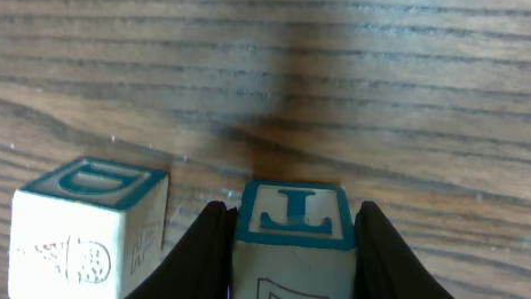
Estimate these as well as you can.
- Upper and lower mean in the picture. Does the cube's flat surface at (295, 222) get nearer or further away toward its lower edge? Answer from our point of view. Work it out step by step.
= Normal (right, down, forward): (0.03, -0.92, -0.39)
Result: Nearer.
